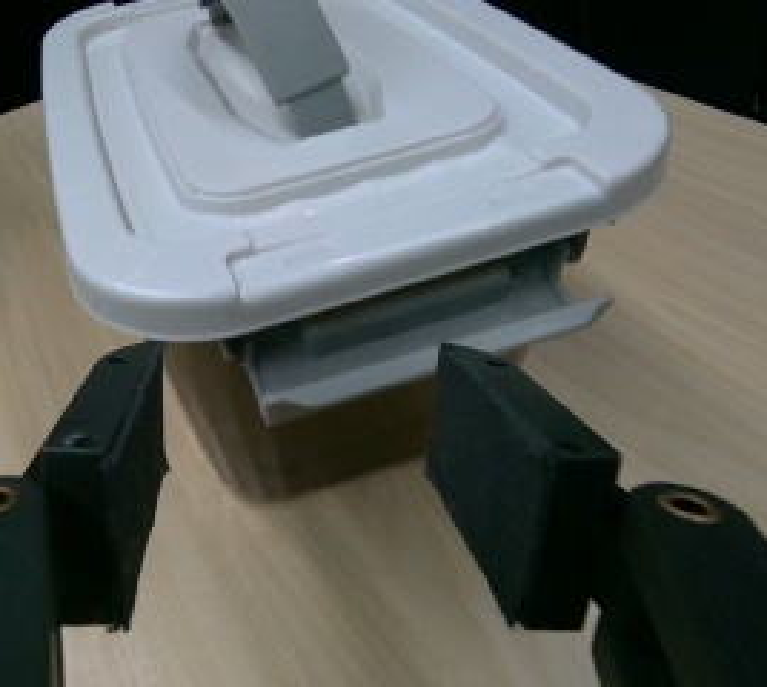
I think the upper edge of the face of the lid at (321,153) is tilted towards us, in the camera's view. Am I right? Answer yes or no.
no
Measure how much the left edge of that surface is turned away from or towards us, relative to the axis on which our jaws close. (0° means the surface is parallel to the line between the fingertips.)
8° away
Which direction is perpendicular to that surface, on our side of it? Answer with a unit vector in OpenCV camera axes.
[0.04, -0.69, -0.72]
